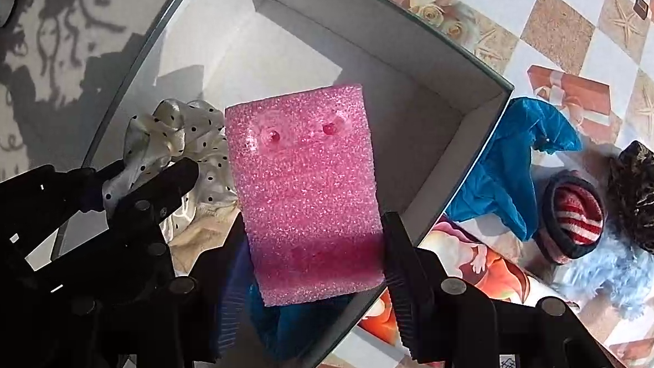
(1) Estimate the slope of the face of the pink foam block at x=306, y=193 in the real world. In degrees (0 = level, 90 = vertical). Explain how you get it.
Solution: Normal (right, down, forward): x=0.10, y=0.20, z=-0.97
Up: x=-0.15, y=0.08, z=-0.99
Result: 16°
